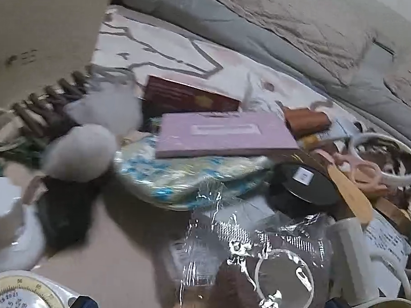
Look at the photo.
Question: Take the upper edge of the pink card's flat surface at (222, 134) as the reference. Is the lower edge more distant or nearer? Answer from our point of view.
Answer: nearer

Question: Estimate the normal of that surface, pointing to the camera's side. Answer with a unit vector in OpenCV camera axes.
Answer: x=-0.01, y=-0.87, z=-0.50

